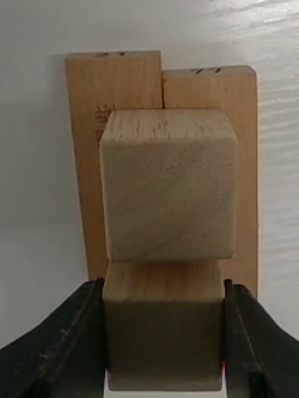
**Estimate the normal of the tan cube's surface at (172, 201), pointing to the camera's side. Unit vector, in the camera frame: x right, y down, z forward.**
x=-0.07, y=0.41, z=-0.91

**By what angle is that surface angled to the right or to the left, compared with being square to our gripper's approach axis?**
left by 1 degree

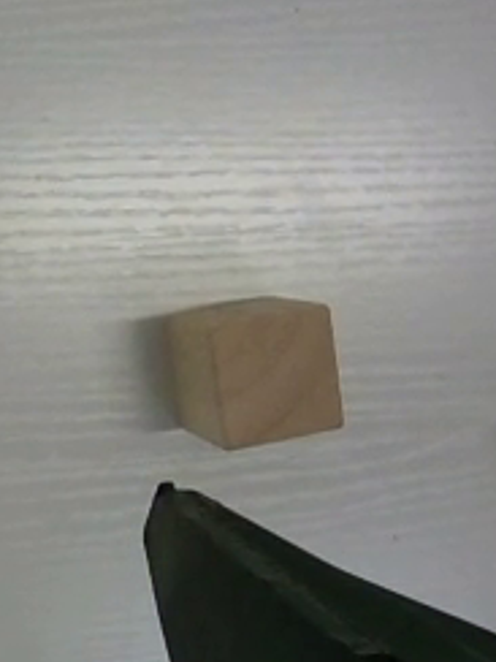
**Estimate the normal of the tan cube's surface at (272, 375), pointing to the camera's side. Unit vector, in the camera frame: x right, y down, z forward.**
x=0.41, y=0.06, z=-0.91

